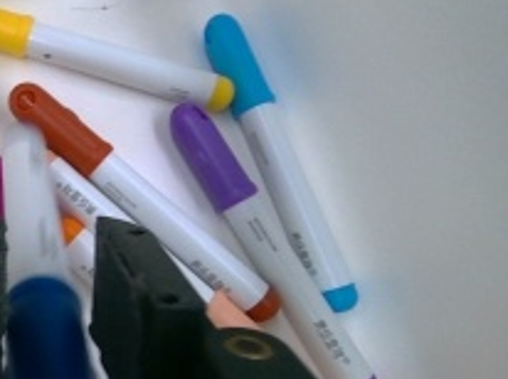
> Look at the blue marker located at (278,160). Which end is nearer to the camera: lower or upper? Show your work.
Ends: upper (214,16); lower (343,311)
Axis, lower to upper (right, down, forward): x=-0.37, y=-0.92, z=0.12
Result: lower
